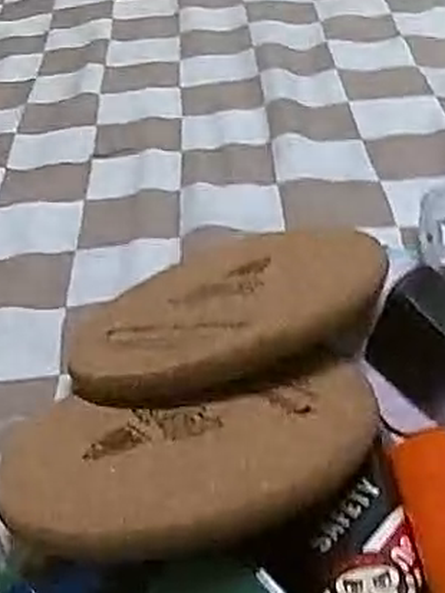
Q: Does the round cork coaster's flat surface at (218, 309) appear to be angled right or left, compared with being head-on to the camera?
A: left
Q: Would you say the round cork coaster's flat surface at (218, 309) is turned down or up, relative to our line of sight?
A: up
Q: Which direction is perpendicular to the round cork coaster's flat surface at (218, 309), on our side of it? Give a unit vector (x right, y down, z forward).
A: (-0.33, -0.88, -0.34)
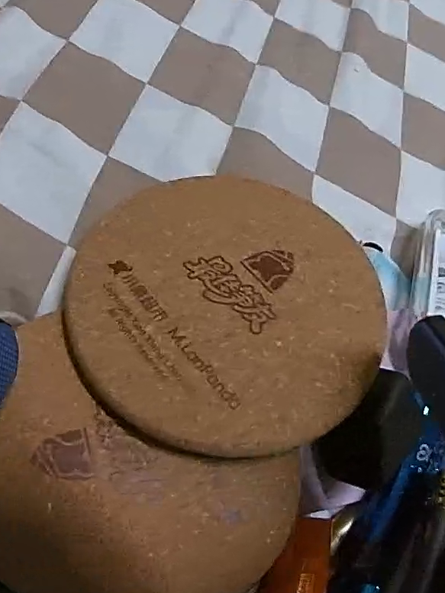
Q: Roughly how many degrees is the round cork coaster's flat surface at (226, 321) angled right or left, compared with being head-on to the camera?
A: right by 9 degrees
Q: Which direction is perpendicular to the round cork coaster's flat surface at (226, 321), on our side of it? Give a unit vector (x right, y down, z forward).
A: (0.13, -0.52, -0.85)
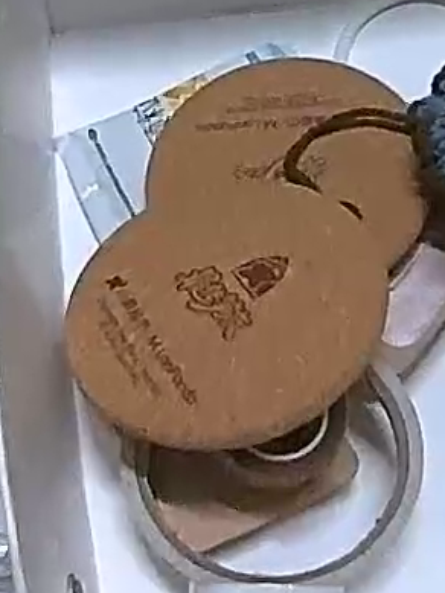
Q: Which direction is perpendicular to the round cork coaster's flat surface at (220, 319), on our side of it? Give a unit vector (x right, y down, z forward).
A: (-0.19, -0.59, -0.79)
